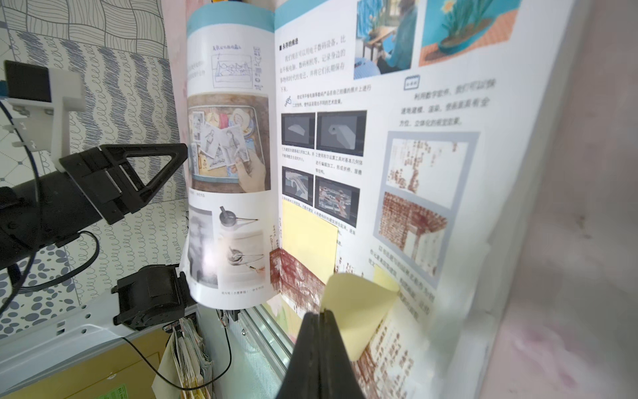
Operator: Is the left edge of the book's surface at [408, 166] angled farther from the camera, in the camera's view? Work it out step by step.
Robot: Normal (right, down, forward): x=-0.75, y=0.18, z=-0.64
Result: yes
